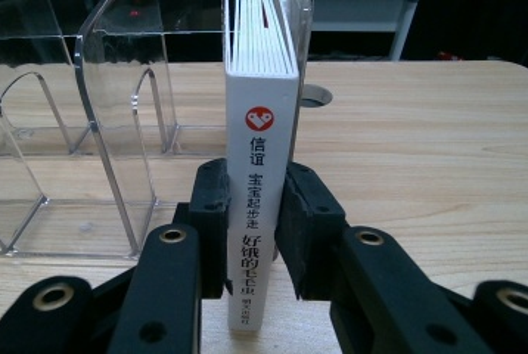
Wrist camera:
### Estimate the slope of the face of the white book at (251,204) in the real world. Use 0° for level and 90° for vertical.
82 degrees.

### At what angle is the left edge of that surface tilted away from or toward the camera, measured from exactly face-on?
Toward the camera by 3 degrees.

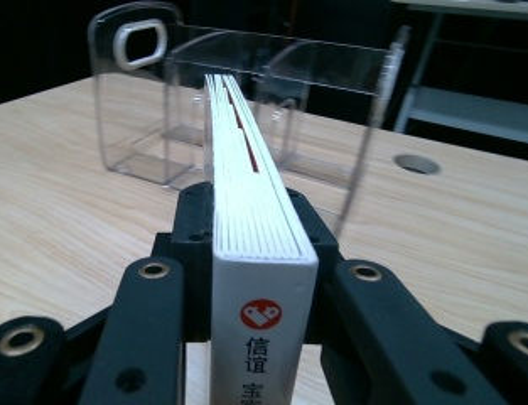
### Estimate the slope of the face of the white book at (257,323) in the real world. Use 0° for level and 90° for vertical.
79 degrees.

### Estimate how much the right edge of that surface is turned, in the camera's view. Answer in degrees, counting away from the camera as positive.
10

